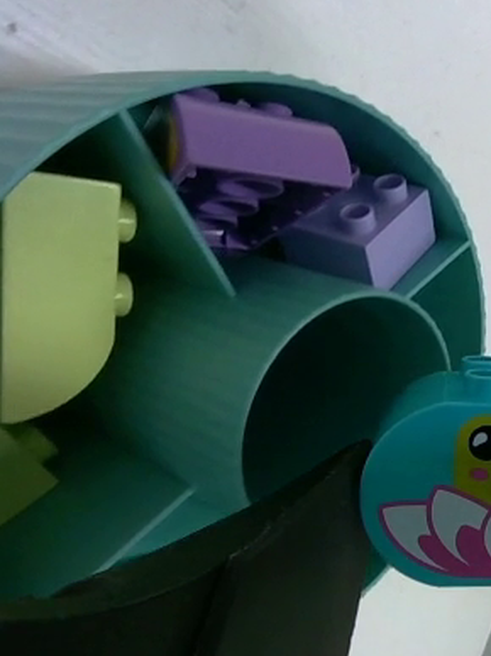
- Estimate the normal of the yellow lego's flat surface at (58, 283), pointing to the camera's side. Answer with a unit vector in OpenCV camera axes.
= x=0.51, y=0.25, z=-0.82
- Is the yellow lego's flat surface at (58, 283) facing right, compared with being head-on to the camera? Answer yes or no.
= yes
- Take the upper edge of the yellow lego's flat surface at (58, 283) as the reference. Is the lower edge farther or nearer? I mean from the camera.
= farther
